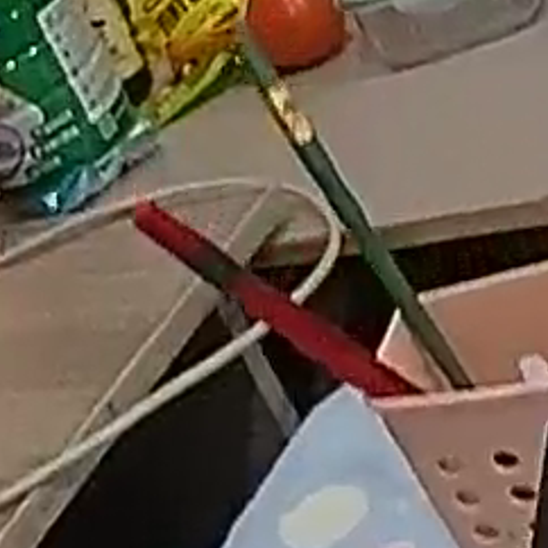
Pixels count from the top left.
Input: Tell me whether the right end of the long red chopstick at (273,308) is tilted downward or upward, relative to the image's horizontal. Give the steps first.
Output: Ends: right (417,407); left (132,206)
Result: down
